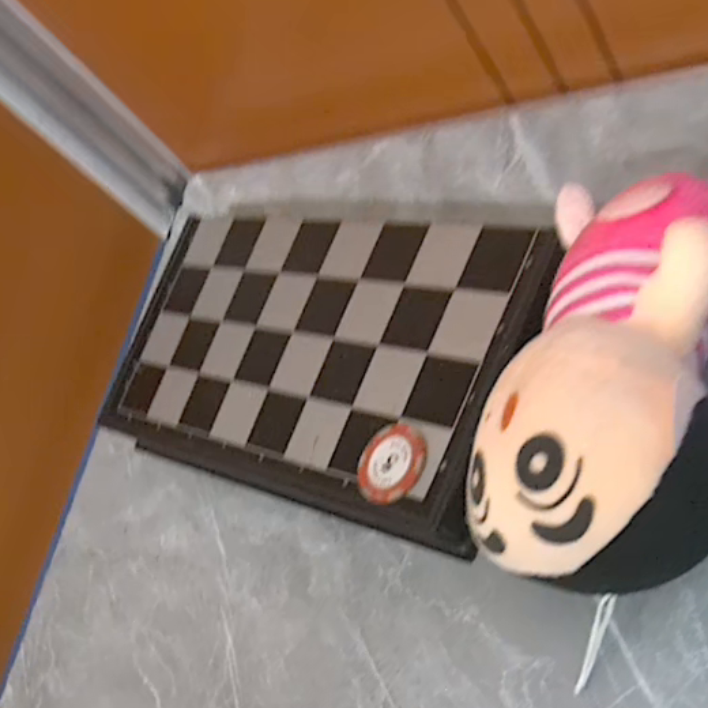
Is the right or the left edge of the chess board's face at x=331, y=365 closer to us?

The right edge

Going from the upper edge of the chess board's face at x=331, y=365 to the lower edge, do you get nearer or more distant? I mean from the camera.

Nearer

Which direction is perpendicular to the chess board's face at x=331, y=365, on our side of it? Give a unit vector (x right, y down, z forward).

x=-0.58, y=-0.49, z=-0.65

